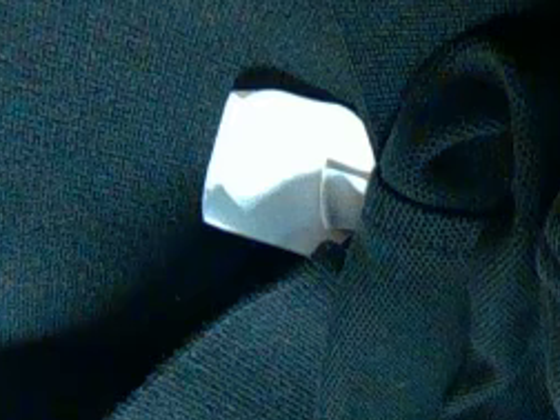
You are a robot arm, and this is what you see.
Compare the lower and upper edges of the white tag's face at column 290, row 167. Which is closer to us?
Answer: the upper edge
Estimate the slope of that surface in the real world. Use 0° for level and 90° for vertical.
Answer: 4 degrees
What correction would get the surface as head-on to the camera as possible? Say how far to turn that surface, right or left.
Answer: turn it 14 degrees right
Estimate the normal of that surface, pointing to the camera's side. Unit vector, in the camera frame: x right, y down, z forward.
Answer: [-0.22, 0.53, -0.82]
